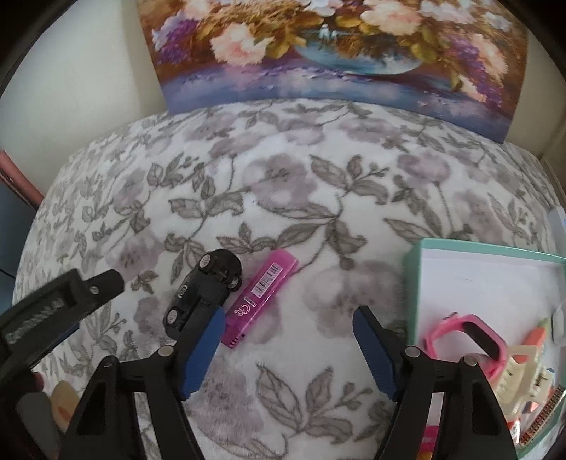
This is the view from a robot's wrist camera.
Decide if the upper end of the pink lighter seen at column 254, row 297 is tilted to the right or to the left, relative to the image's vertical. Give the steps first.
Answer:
Ends: upper column 287, row 251; lower column 222, row 343
Result: To the right
